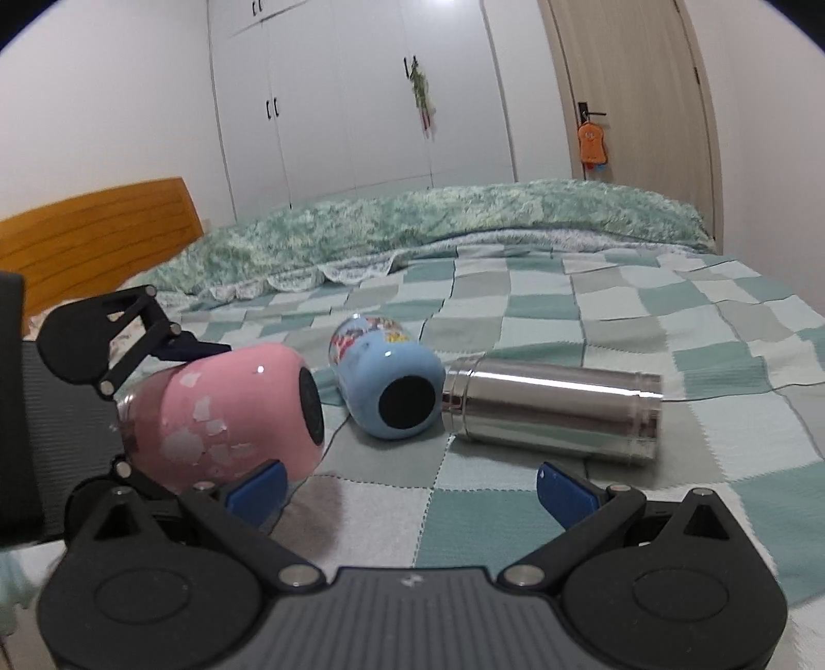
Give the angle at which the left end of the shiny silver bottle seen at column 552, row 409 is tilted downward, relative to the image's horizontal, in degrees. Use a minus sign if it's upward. -11
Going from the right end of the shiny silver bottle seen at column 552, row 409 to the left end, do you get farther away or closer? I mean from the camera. farther away
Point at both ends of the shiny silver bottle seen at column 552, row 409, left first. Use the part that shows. column 443, row 388 and column 660, row 429
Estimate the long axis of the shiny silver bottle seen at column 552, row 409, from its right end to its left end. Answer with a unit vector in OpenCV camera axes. x=-0.84, y=-0.10, z=0.54
